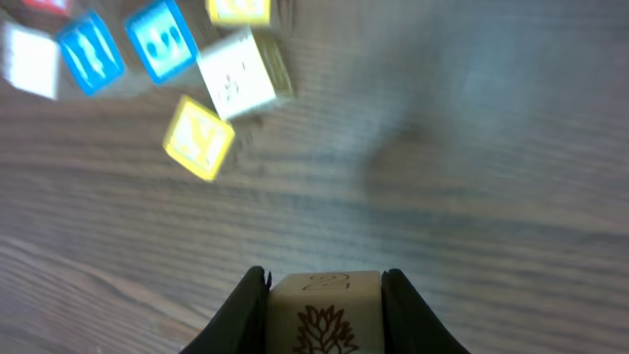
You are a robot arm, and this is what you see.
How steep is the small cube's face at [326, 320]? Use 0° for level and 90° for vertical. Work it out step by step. Normal (right, down, forward): [-0.14, -0.05, -0.99]
Up: [-0.28, 0.20, -0.94]
Result: 17 degrees
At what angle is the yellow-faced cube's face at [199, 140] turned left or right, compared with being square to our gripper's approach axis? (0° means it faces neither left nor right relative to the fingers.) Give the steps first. Normal (right, down, forward): [-0.29, 0.23, -0.93]
Fingers: [0.07, -0.46, 0.89]
Result: left by 13 degrees
